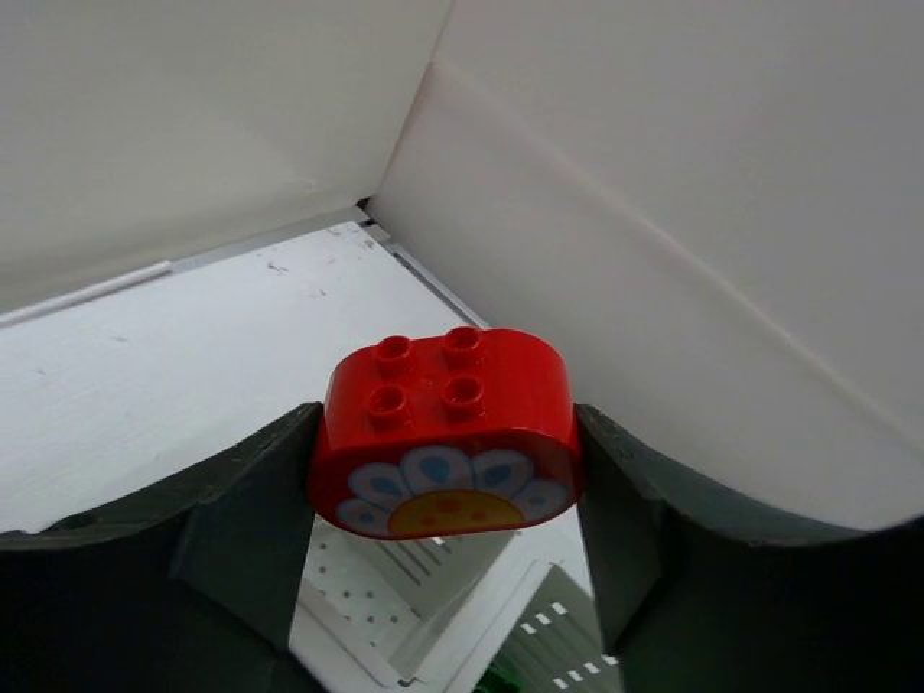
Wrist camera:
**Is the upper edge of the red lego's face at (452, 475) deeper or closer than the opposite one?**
Closer.

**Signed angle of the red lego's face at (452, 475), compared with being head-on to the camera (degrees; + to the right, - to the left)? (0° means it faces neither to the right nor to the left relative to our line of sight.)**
0

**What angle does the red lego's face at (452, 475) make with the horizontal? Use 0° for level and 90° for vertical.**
85 degrees.

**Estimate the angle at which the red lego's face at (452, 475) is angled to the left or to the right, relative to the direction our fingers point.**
1 degree to the right.

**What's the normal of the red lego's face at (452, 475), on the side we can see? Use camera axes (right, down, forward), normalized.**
(0.01, 0.63, -0.78)

